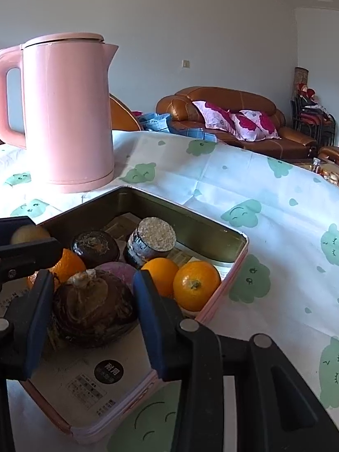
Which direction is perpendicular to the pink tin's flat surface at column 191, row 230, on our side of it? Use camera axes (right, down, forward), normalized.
[-0.55, 0.42, -0.72]

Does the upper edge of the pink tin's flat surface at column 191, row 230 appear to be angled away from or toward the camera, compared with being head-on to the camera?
toward

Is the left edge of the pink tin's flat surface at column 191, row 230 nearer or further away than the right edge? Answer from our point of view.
further away

